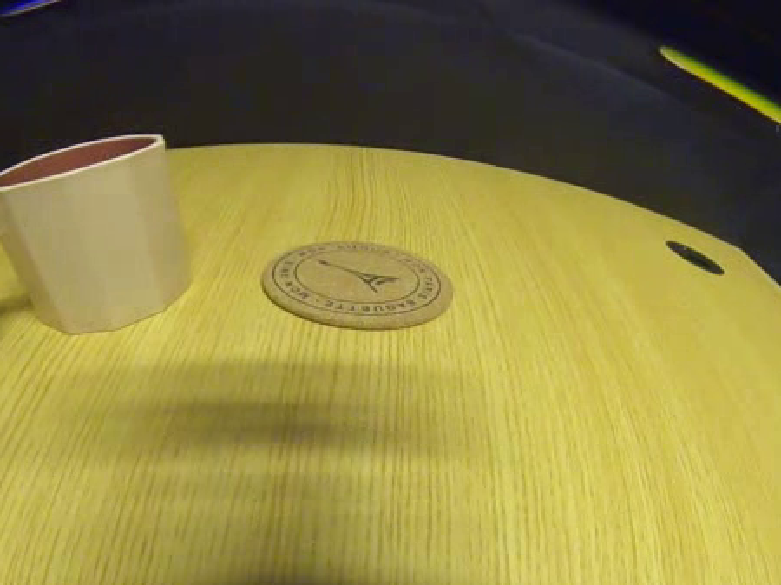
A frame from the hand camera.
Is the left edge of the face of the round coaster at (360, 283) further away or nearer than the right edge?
Nearer
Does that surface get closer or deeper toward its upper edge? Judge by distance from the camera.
Deeper
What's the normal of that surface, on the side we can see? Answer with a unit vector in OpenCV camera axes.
[0.14, -0.81, -0.56]
